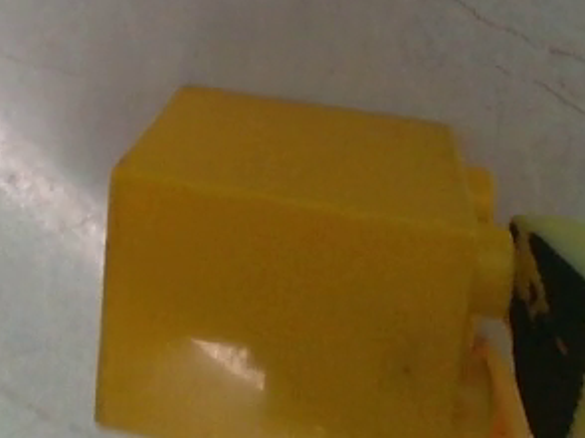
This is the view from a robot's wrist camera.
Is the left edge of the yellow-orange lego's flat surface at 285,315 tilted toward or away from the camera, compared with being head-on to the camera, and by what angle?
6° away from the camera
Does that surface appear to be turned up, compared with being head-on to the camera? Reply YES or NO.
NO
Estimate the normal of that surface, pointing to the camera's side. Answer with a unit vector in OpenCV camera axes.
(-0.09, 0.37, -0.92)
